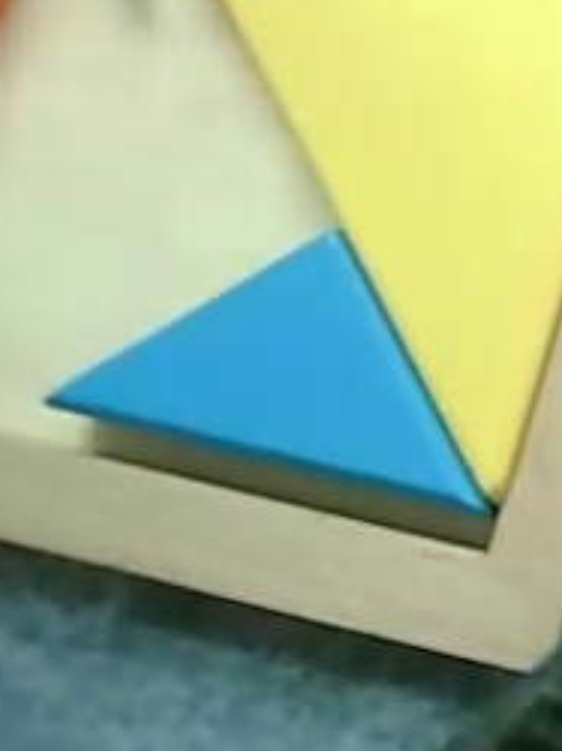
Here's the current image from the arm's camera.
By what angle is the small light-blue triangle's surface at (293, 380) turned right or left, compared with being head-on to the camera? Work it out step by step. Normal (right, down, forward): [-0.45, -0.11, -0.89]
Result: left by 26°
